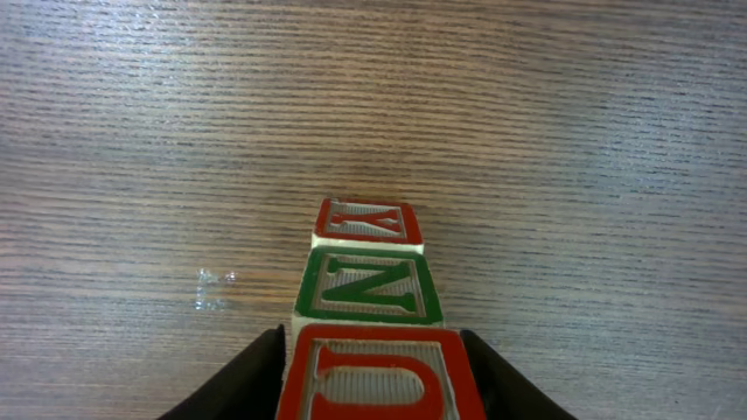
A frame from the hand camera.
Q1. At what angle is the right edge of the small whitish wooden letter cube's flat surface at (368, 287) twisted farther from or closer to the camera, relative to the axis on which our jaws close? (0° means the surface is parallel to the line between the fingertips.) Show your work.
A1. Normal (right, down, forward): (0.08, -0.92, -0.37)
Line between the fingertips: (1.00, 0.01, 0.00)
Result: 4° farther from the camera.

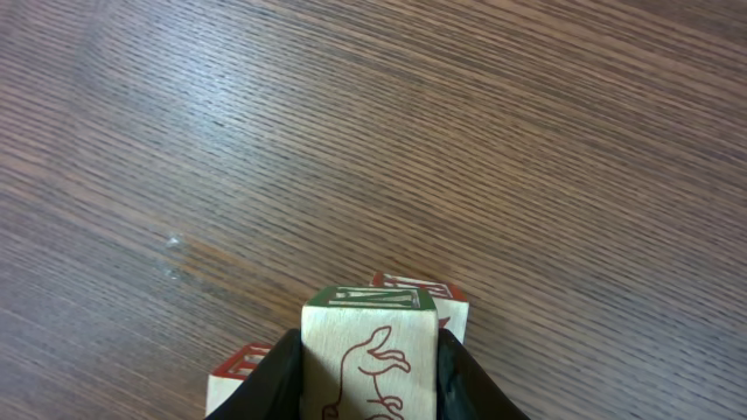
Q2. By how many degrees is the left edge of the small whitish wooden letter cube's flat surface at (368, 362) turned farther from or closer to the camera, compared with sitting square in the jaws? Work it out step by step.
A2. Normal (right, down, forward): (-0.08, -0.05, -1.00)
Line between the fingertips: (1.00, 0.01, 0.00)
Result: 5° farther from the camera.

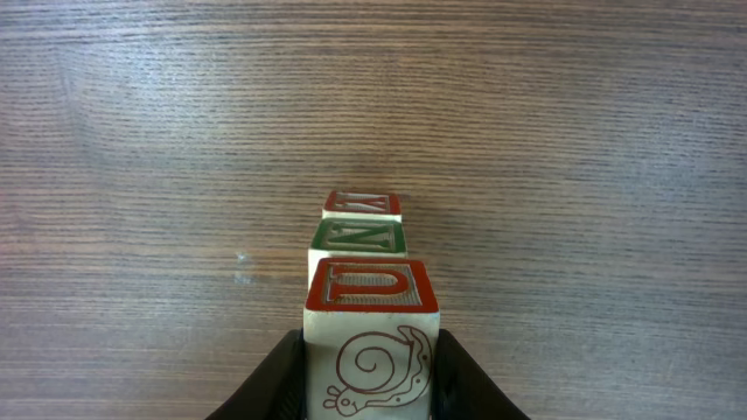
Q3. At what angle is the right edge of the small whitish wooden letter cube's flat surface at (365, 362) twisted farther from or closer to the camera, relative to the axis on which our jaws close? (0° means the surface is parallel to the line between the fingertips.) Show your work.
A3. Normal (right, down, forward): (0.03, 0.24, -0.97)
Line between the fingertips: (1.00, 0.01, 0.00)
Result: 2° farther from the camera.

